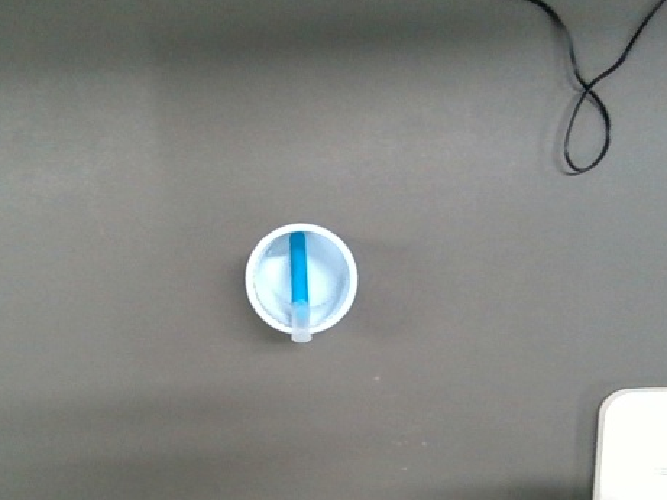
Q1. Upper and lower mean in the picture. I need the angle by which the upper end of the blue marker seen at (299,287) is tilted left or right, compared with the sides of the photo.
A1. Left by 2°

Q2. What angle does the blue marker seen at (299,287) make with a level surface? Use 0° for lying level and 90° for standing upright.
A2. 44°

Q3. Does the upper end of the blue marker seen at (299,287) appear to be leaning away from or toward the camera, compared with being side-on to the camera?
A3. Away

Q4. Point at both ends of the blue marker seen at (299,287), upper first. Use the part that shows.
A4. (297,231) and (301,342)

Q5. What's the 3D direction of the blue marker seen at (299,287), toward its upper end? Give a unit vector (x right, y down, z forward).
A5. x=-0.06, y=-0.74, z=0.67

